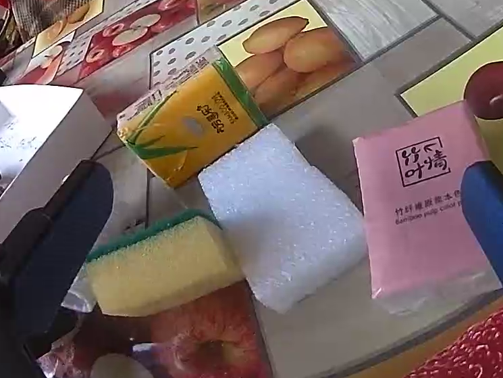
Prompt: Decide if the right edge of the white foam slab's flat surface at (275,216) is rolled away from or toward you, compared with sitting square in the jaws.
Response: Toward

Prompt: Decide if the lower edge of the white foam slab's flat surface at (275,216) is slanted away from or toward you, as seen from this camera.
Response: Toward

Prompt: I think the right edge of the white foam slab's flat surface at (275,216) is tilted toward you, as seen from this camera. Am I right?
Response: Yes

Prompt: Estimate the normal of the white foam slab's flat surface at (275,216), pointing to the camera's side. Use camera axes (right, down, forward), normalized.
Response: (-0.51, -0.54, -0.67)

